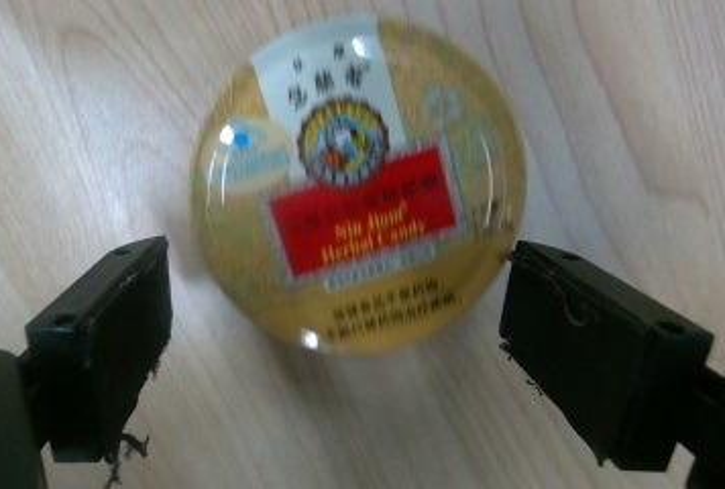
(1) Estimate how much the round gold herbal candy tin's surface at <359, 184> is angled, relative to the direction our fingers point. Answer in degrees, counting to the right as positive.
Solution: 1
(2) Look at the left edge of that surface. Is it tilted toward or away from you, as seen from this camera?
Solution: Toward
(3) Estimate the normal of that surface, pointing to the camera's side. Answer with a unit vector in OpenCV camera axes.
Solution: (0.17, 0.23, -0.96)
